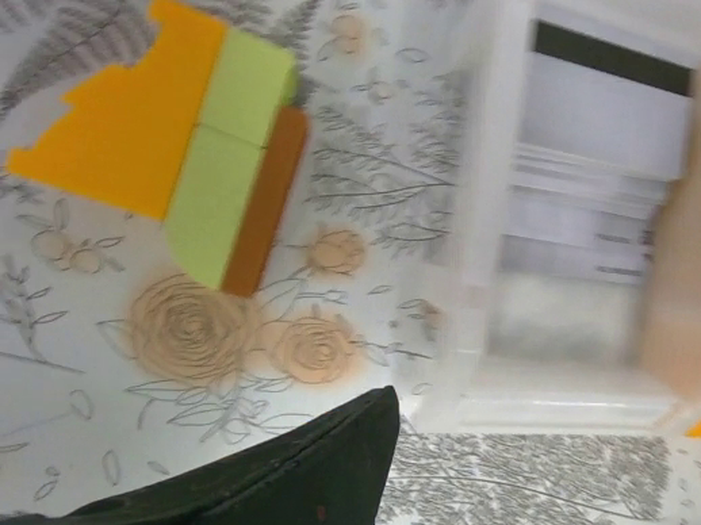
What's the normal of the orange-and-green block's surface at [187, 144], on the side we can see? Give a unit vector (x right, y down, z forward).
(0.07, 0.03, -1.00)
